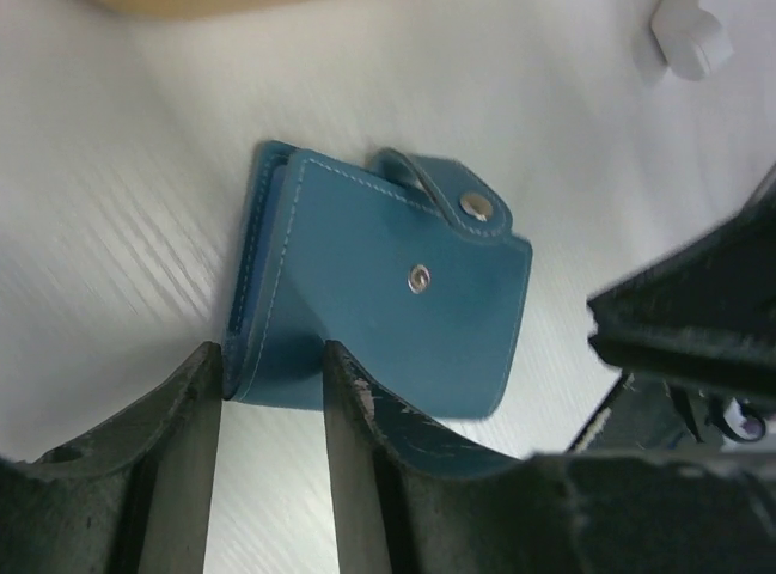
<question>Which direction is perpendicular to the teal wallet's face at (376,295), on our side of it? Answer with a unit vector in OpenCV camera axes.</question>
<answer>[0.62, 0.12, -0.77]</answer>
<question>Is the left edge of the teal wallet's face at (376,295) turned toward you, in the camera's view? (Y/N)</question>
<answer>Y</answer>
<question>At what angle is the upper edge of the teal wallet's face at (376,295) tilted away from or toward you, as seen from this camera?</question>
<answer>10 degrees toward me</answer>
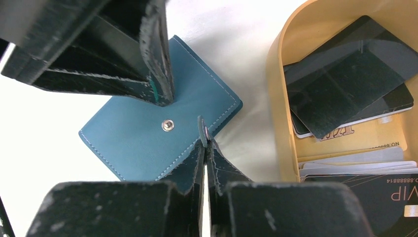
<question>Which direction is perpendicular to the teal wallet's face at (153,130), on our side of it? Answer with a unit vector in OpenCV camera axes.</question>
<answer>[-0.03, -0.10, -0.99]</answer>
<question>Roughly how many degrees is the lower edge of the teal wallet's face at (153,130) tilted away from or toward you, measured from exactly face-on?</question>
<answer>3 degrees toward me</answer>
